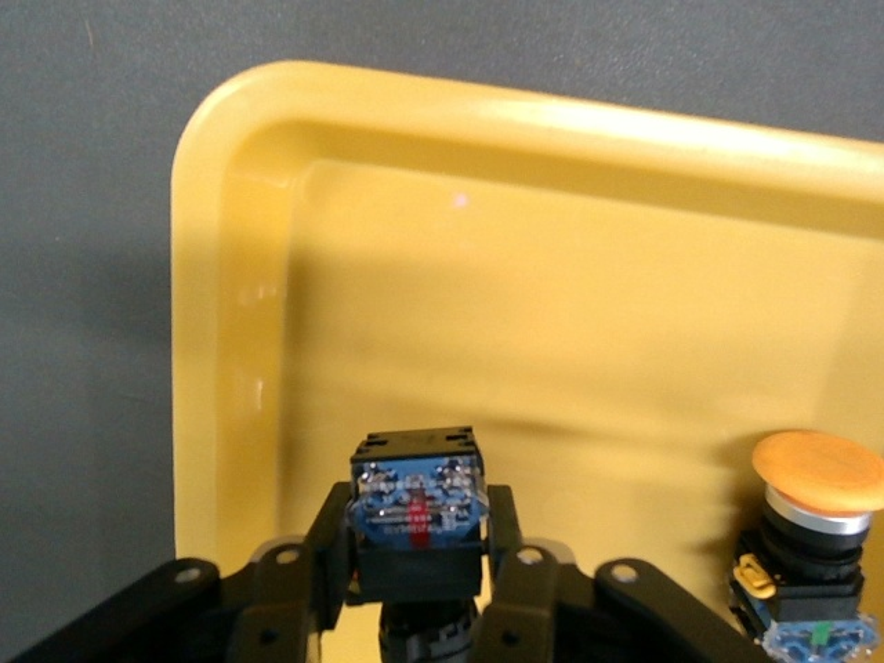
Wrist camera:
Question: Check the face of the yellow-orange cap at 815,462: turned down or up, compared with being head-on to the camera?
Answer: up

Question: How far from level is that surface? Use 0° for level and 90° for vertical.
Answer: 81 degrees

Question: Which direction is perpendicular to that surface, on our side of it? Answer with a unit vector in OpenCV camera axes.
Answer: (-0.11, -0.91, -0.40)

